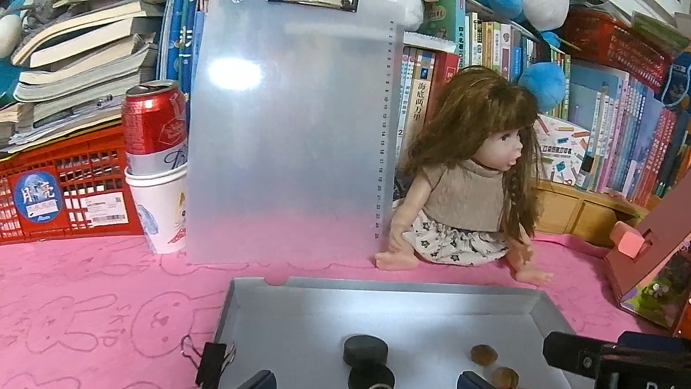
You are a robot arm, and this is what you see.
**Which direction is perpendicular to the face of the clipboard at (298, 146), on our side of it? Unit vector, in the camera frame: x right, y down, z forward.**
(0.25, 0.02, -0.97)

